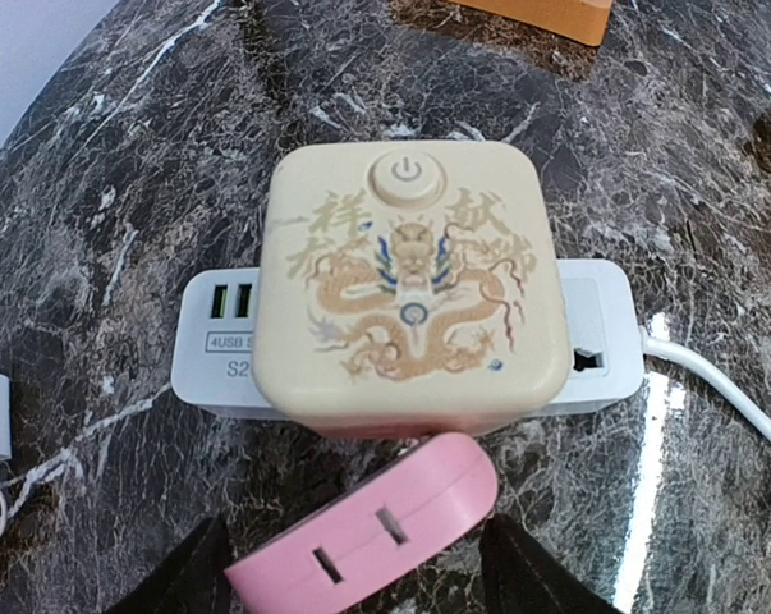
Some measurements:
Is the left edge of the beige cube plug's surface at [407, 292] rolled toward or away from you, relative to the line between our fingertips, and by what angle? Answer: 5 degrees away
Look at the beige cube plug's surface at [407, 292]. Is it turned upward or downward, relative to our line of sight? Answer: up
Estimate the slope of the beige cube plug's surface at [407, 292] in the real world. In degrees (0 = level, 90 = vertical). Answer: 2 degrees
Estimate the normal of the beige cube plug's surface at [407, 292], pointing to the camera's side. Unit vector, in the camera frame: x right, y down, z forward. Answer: (-0.03, -0.35, -0.94)
